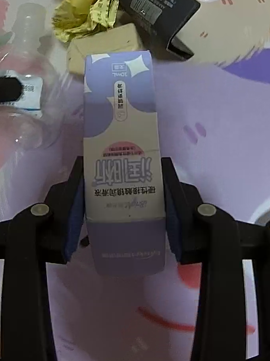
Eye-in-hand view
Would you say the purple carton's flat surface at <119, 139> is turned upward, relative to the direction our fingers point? Yes
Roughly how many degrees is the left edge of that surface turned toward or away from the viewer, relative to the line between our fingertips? Away by 5 deg
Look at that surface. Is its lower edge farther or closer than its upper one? Closer
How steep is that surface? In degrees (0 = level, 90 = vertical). 15 deg
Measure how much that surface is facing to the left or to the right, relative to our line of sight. Left by 6 deg
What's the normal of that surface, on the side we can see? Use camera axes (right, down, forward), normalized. (-0.05, -0.10, -0.99)
